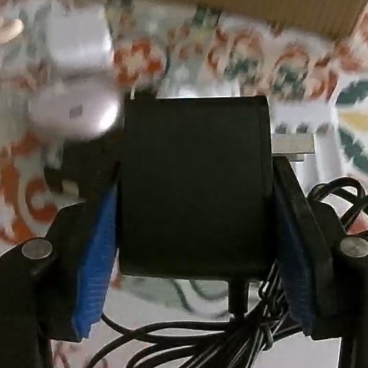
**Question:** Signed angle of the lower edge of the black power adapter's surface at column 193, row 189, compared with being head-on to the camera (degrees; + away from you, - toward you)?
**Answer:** -7

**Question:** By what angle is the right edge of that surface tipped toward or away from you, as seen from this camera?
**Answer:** 2° toward me

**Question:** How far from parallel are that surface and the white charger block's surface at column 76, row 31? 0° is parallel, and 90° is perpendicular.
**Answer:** 15°

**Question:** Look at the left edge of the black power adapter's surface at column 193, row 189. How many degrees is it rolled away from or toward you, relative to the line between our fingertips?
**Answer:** 2° away from me

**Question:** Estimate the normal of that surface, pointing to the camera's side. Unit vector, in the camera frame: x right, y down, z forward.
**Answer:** [-0.05, -0.14, -0.99]

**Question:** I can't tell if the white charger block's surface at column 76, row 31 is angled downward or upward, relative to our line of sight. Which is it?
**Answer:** upward

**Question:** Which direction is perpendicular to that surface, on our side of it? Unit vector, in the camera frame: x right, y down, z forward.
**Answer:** [0.01, -0.38, -0.93]

